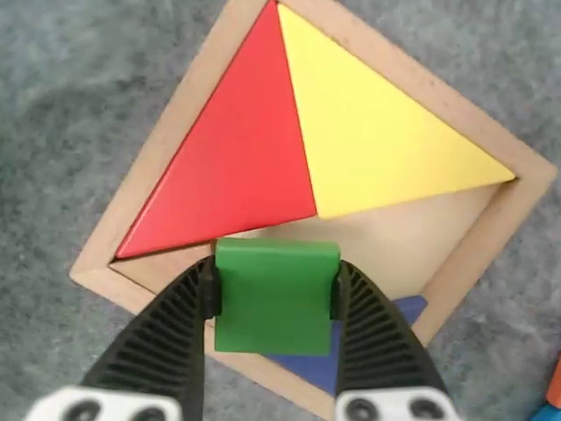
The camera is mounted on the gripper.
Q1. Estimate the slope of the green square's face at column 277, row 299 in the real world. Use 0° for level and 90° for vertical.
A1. 5 degrees

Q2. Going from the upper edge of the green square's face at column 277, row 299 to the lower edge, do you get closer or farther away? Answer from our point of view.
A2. Farther away

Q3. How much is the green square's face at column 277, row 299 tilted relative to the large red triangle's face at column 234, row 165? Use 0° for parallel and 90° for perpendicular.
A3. 5 degrees

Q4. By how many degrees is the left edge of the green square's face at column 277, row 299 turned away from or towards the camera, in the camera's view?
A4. 2 degrees away from the camera

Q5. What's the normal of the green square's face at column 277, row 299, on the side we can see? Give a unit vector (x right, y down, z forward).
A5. x=-0.03, y=0.23, z=-0.97

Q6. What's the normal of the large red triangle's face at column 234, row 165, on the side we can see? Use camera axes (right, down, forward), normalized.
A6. x=0.04, y=0.17, z=-0.98

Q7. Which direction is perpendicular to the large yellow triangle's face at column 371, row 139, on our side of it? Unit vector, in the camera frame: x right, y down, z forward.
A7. x=0.05, y=0.18, z=-0.98

